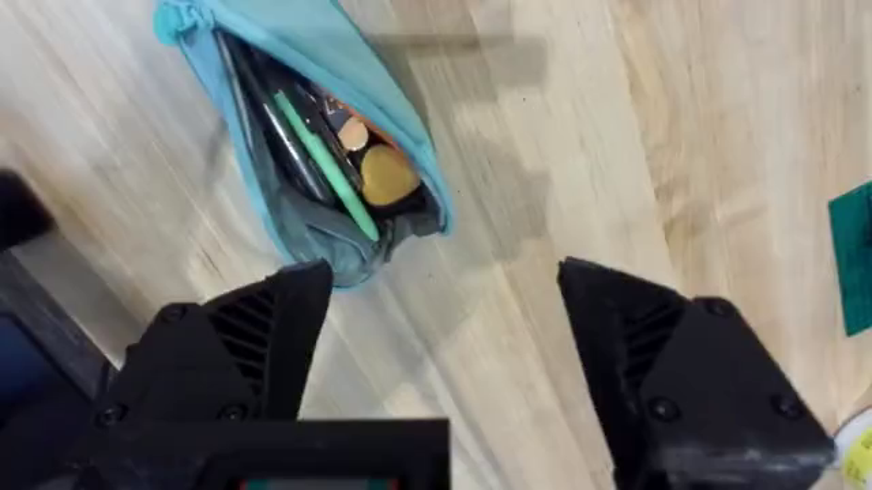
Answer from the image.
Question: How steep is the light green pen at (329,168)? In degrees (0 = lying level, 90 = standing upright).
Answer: 3 deg

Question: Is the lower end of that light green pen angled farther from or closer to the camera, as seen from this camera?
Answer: farther

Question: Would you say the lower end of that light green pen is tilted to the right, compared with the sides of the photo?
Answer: yes

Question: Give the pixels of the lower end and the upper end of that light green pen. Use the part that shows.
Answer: (377,240) and (277,91)

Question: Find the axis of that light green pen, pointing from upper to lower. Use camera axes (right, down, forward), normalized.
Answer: [0.46, 0.76, 0.46]

